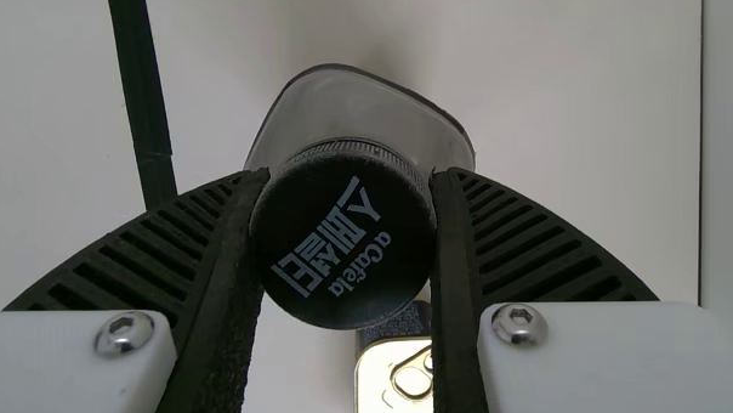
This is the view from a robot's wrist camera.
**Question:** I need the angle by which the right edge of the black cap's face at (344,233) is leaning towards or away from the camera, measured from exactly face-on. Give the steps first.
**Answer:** Normal (right, down, forward): [-0.04, 0.31, -0.95]
Result: 5 deg towards

